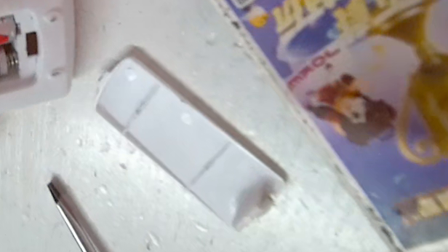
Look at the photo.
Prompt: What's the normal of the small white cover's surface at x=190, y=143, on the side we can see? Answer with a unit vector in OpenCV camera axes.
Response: x=-0.25, y=0.39, z=-0.89

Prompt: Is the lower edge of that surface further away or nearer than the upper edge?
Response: further away

